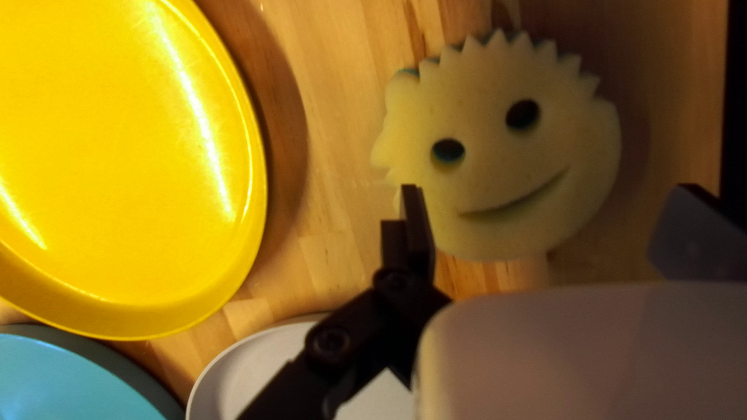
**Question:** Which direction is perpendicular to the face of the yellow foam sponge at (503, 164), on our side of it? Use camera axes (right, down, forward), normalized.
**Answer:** (-0.11, 0.34, -0.93)

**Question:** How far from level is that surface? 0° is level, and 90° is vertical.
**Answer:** 4°

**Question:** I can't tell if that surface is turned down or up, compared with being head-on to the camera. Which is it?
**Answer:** Down

